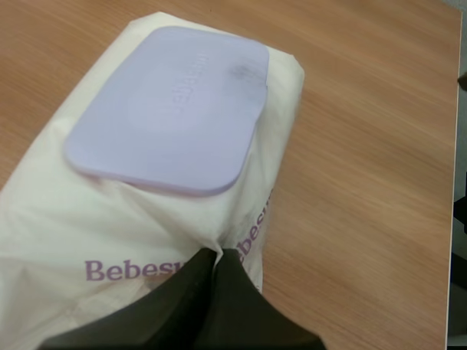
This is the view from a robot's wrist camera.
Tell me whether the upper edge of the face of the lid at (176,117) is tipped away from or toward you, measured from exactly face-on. away from me
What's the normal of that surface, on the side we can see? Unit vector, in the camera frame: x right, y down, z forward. [0.09, -0.55, -0.83]
